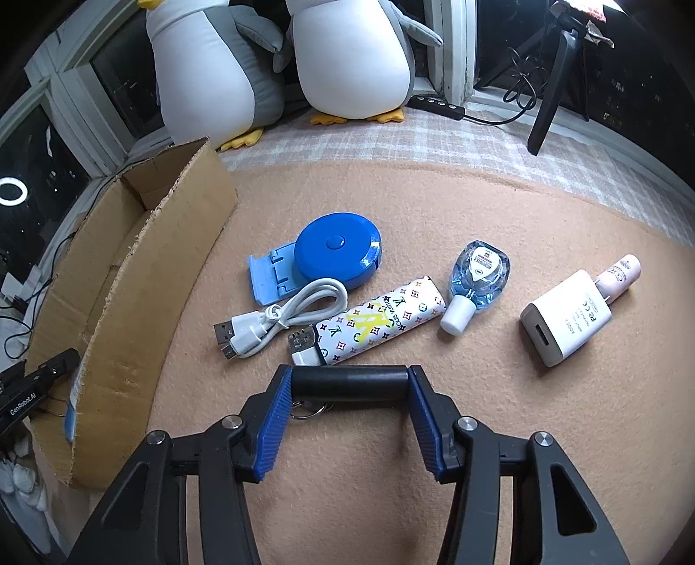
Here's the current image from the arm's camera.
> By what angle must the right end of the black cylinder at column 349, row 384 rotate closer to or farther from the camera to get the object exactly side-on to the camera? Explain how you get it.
Ends: right column 409, row 384; left column 290, row 382
Axis, left to right (right, down, forward): (1.00, 0.01, -0.03)
Result: turn it farther from the camera by 1°
